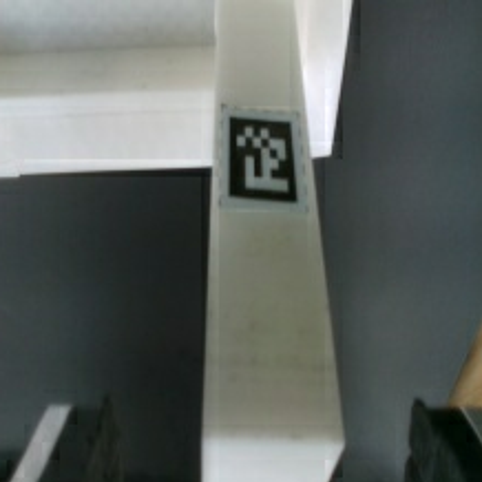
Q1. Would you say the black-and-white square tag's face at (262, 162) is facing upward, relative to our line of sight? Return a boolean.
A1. True

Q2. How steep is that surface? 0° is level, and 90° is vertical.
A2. 85°

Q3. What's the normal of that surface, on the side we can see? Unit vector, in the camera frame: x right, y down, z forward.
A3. [0.07, -0.64, -0.76]

